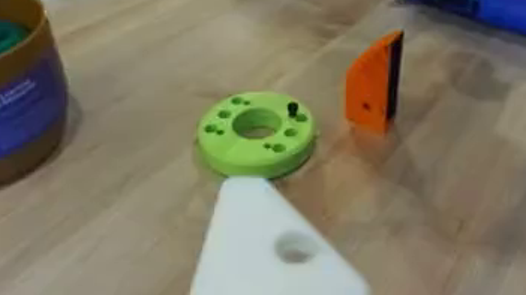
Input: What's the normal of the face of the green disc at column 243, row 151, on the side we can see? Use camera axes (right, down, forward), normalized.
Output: [-0.08, -0.74, -0.67]
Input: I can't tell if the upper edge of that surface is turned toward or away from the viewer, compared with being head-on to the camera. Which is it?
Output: Away
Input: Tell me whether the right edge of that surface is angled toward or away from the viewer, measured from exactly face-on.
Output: Toward
